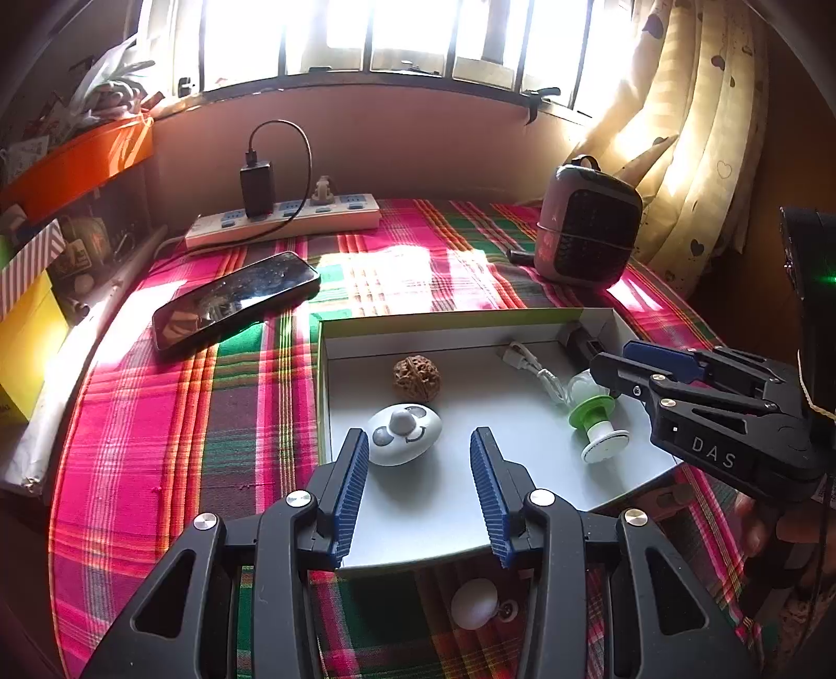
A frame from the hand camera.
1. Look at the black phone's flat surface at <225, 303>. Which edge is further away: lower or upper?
upper
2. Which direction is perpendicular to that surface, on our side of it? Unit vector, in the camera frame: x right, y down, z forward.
x=0.09, y=-0.73, z=-0.68
